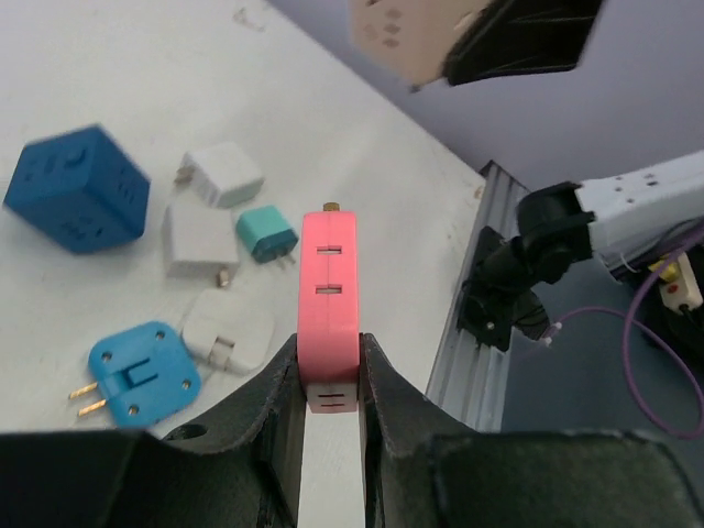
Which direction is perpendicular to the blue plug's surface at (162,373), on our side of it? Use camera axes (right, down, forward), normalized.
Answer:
[0.48, -0.52, -0.70]
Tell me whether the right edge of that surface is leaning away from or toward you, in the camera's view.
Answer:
Away
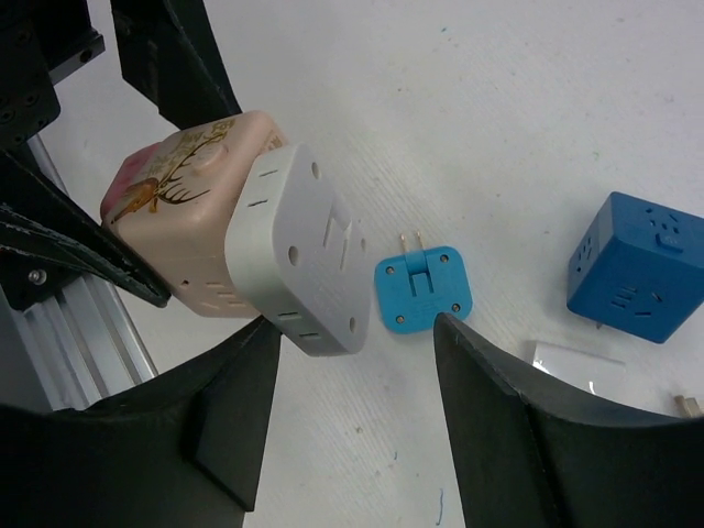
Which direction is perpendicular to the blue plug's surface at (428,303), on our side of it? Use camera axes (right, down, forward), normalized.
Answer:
[-0.18, -0.18, -0.97]
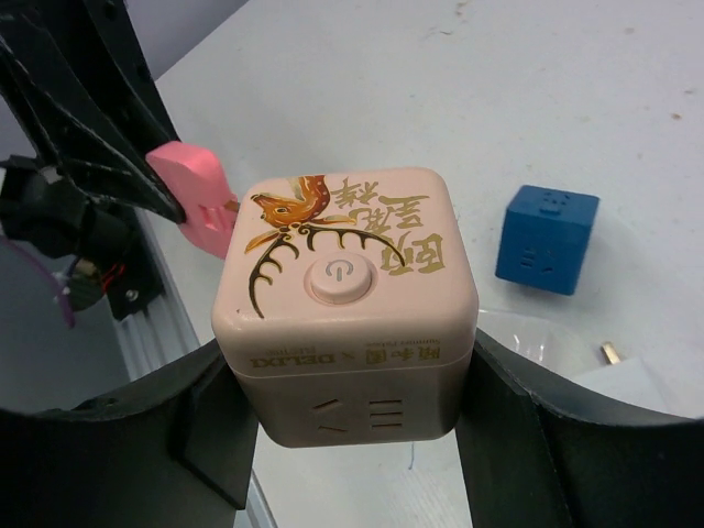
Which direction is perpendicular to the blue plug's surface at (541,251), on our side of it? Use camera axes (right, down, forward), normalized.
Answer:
[-0.51, 0.42, -0.75]
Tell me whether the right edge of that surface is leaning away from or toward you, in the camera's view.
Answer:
Toward
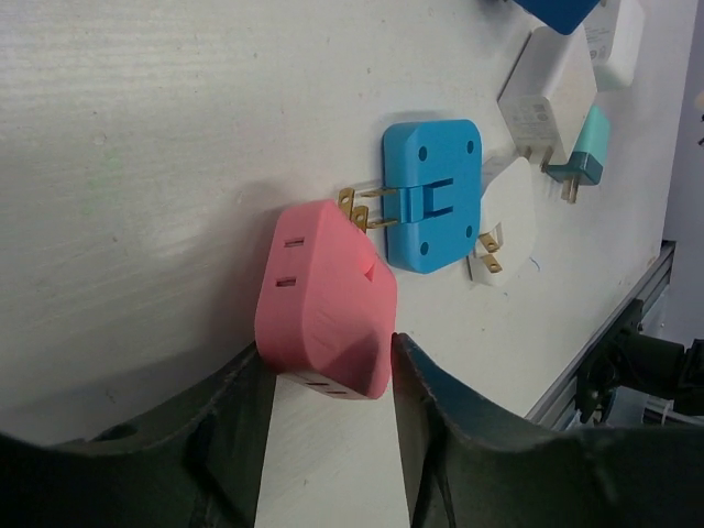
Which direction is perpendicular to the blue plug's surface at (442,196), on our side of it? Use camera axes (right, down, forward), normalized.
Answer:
[0.68, 0.17, -0.71]
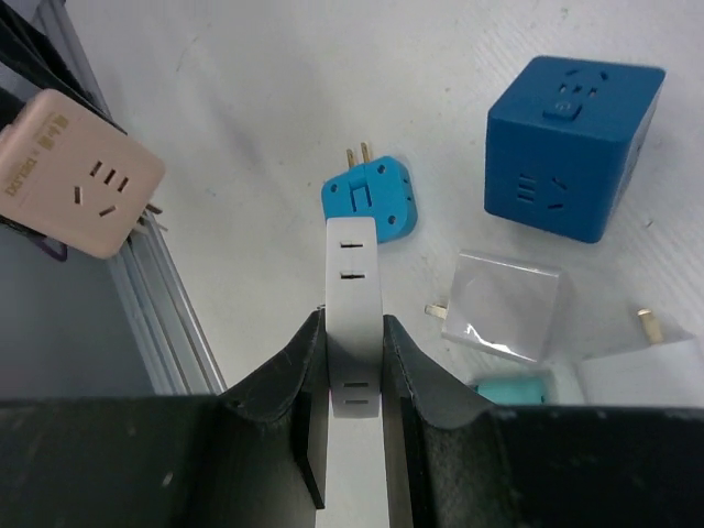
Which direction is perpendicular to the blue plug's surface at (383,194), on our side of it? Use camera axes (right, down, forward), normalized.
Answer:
[-0.54, -0.06, -0.84]
